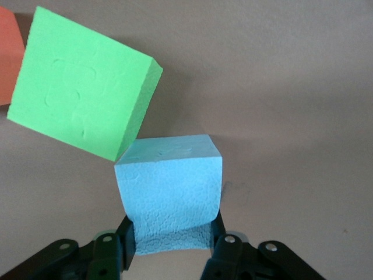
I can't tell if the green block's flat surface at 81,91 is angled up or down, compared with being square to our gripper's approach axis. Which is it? Down
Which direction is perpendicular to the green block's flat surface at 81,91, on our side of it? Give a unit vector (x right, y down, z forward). x=0.02, y=0.23, z=-0.97
